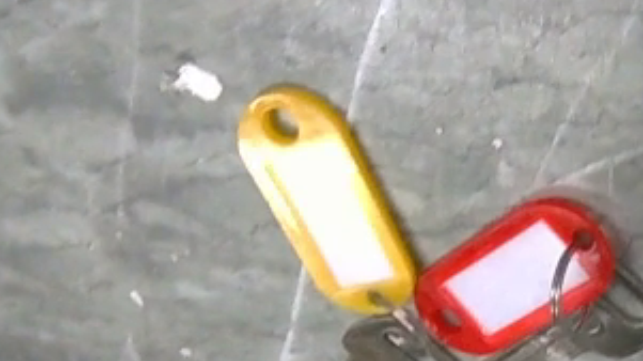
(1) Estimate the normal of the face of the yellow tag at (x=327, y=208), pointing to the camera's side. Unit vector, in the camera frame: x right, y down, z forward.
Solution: [-0.43, 0.49, -0.76]
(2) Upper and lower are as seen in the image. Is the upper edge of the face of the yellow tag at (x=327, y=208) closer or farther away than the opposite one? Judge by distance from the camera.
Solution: closer
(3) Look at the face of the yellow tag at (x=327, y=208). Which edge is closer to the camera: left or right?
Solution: right
